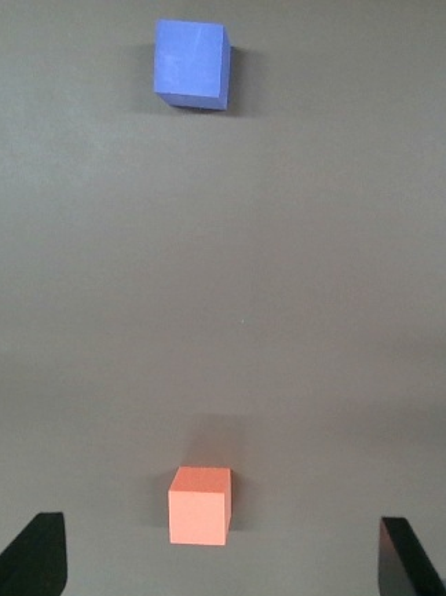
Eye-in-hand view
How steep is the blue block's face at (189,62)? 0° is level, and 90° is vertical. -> 7 deg
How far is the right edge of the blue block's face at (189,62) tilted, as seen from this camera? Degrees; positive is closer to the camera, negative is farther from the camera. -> 7
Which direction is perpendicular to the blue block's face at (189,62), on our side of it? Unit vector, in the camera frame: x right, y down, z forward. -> x=-0.06, y=0.27, z=-0.96
